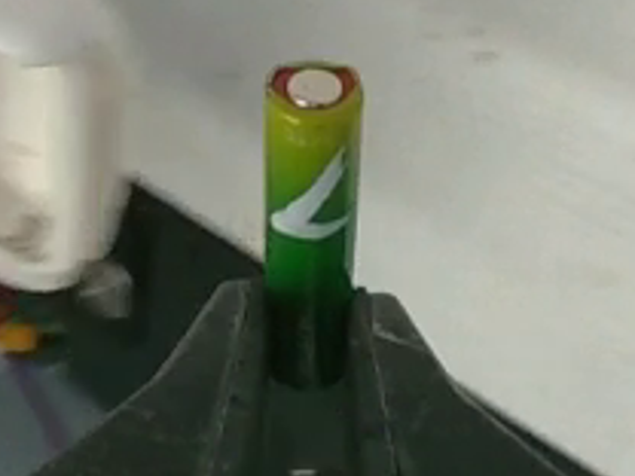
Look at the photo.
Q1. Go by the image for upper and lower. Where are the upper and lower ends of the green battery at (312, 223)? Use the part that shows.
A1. (319, 62) and (305, 386)

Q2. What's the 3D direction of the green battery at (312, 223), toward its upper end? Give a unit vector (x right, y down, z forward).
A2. x=0.03, y=-0.74, z=-0.68

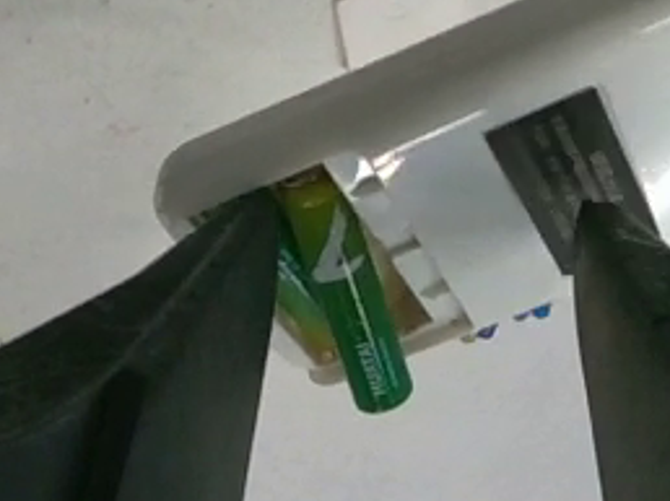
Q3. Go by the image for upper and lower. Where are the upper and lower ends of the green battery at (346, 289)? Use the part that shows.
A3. (303, 173) and (391, 409)

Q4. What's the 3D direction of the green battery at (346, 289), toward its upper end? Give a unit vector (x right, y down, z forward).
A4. x=-0.31, y=-0.83, z=-0.45

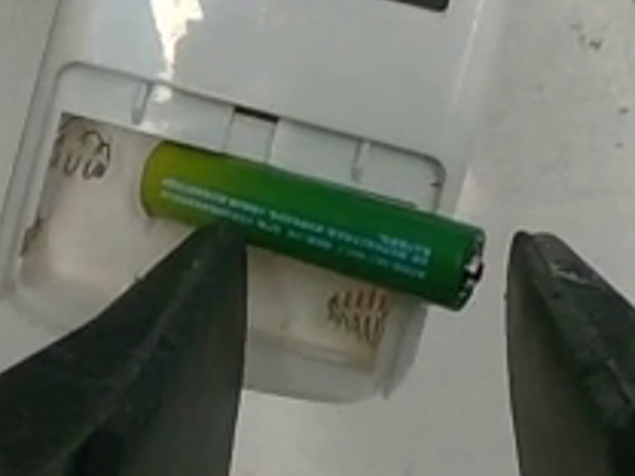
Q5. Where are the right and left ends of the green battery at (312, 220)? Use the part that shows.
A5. (480, 275) and (144, 164)

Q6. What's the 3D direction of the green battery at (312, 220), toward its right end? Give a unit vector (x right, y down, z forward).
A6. x=0.91, y=0.30, z=-0.29

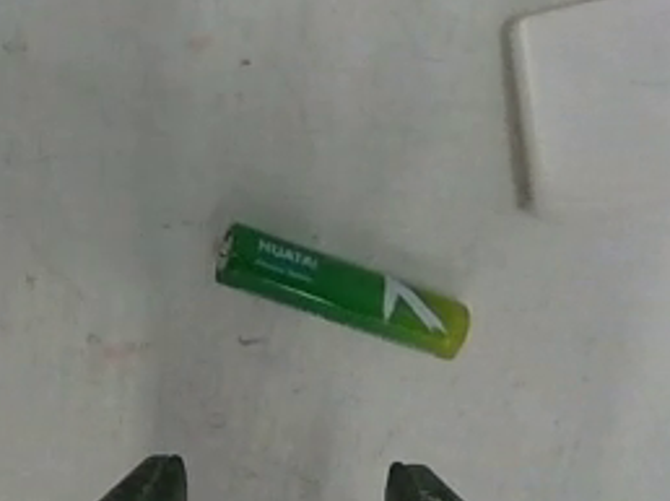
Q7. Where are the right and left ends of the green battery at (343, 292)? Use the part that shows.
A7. (466, 334) and (220, 250)

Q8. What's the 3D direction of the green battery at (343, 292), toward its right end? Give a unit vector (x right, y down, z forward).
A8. x=0.91, y=0.32, z=0.27

